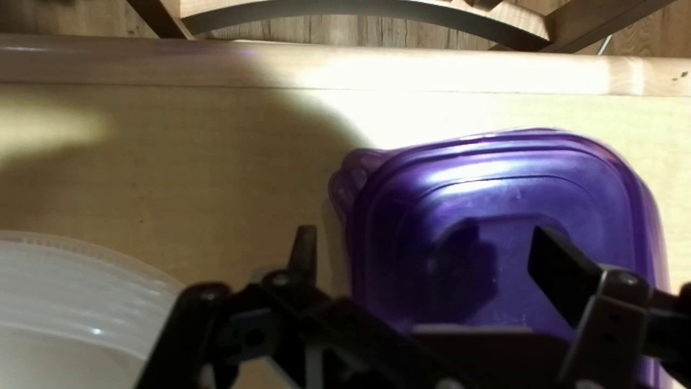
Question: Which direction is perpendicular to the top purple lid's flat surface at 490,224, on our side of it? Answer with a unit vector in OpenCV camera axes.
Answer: [0.09, 0.19, -0.98]

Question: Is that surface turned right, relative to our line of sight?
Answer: yes

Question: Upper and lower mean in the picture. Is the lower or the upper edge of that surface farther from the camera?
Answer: lower

